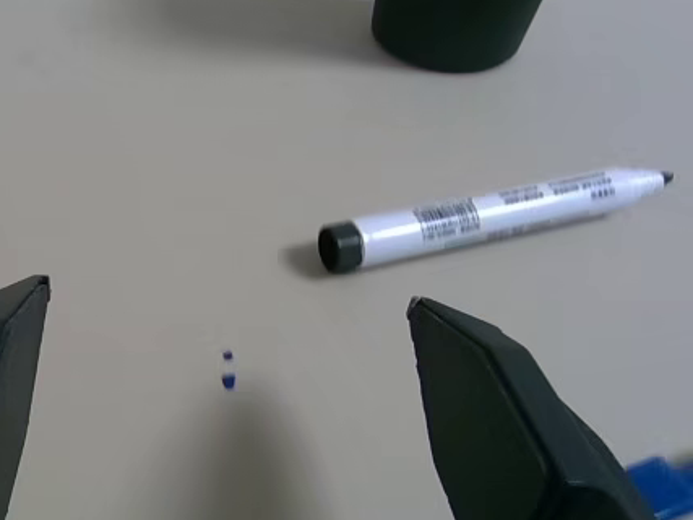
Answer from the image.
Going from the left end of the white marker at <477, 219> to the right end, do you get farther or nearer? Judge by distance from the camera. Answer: Farther.
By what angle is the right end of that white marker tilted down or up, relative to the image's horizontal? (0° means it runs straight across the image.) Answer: Up by 12°.
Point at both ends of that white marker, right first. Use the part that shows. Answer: <673, 178> and <319, 253>
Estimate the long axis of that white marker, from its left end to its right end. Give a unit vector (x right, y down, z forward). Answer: (0.91, -0.20, 0.36)
